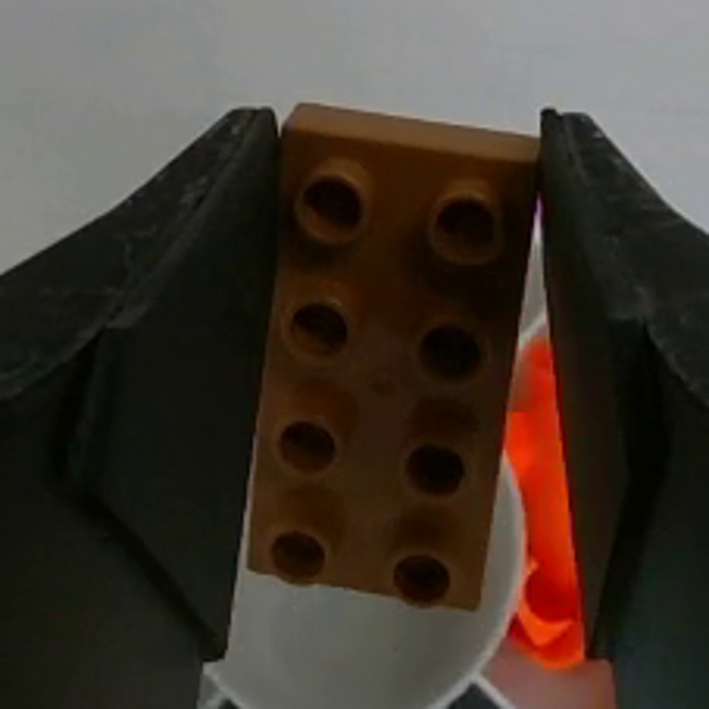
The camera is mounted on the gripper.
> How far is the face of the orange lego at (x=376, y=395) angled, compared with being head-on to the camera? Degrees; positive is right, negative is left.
-7
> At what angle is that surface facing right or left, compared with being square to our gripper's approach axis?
4° left
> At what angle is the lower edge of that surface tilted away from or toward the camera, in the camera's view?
28° away from the camera
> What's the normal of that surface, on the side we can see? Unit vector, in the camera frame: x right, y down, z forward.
(-0.13, 0.43, -0.89)
